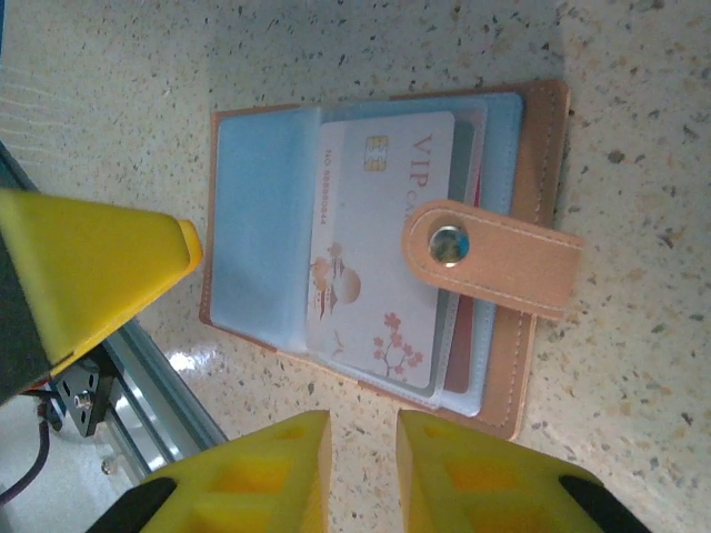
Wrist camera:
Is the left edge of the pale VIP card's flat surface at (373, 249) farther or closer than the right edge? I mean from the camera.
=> farther
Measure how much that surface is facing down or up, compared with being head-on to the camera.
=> 2° up
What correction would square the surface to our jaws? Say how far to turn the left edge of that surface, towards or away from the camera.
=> turn it 37° towards the camera
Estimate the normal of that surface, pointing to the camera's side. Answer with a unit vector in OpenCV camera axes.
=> [-0.62, 0.00, -0.78]
